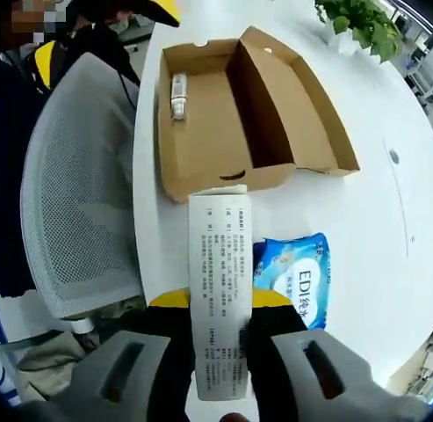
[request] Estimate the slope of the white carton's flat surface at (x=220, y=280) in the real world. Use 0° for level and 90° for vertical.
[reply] 1 deg
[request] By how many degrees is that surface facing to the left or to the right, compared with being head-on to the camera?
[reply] 1 deg to the right
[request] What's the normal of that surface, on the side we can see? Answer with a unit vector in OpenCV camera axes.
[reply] (0.00, -0.15, -0.99)
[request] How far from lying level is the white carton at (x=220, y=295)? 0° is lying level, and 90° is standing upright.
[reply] 0 deg
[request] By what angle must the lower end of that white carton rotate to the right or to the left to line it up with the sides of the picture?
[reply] turn it 1 deg to the left
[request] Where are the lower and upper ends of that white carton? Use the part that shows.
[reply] (x=222, y=401) and (x=218, y=184)
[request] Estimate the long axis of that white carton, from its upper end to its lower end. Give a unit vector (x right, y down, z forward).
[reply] (0.01, 0.99, -0.16)
